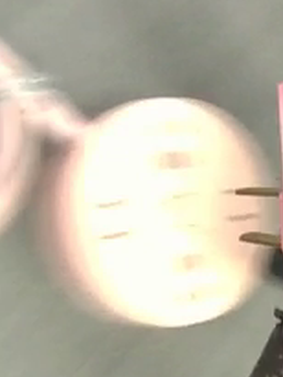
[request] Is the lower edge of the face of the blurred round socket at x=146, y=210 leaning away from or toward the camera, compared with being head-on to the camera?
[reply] toward
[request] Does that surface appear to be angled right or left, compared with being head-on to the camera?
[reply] right
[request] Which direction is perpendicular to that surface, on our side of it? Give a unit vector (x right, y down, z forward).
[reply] x=0.48, y=-0.20, z=-0.85
